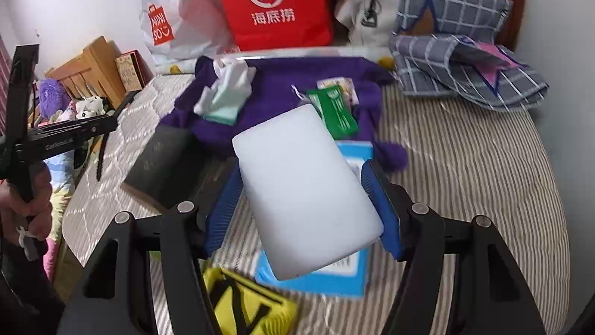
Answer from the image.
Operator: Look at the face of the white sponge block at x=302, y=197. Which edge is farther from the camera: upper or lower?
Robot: upper
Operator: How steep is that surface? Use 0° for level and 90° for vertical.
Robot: 7 deg
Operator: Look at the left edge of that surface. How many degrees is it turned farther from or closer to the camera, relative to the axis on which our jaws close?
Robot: farther by 8 deg
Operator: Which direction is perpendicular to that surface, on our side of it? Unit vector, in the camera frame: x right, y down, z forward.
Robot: x=-0.15, y=-0.42, z=-0.89
